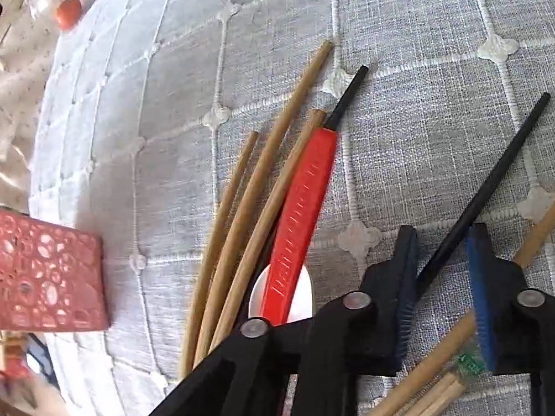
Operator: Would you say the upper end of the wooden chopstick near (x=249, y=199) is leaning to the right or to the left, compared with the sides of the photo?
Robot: To the right.
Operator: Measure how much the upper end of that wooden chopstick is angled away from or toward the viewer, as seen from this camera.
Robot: 7° toward the viewer.
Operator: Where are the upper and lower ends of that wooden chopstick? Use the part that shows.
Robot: (x=329, y=41) and (x=200, y=367)
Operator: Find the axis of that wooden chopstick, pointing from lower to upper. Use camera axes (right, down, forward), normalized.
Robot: [0.40, -0.91, -0.09]
